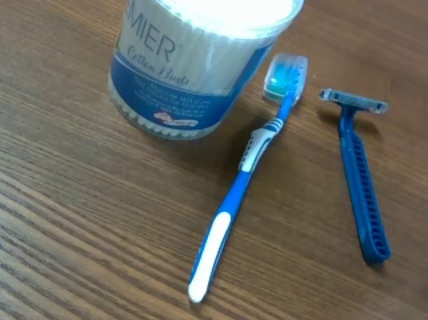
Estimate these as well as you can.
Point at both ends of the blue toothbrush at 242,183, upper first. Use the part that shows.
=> 300,55 and 187,299
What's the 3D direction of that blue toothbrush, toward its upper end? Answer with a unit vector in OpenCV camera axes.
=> (0.34, -0.66, 0.67)
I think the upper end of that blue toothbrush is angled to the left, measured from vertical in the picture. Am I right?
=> No.
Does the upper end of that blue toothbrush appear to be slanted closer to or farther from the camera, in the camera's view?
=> Farther from the camera.
